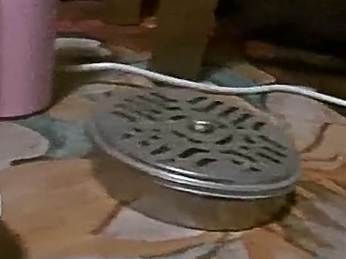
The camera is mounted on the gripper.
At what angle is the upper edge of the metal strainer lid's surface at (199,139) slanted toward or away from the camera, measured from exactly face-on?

Away by 62°

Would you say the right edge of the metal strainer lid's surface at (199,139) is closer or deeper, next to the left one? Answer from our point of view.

Deeper

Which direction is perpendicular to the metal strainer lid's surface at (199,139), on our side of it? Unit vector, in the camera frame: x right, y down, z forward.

(0.18, -0.88, -0.45)

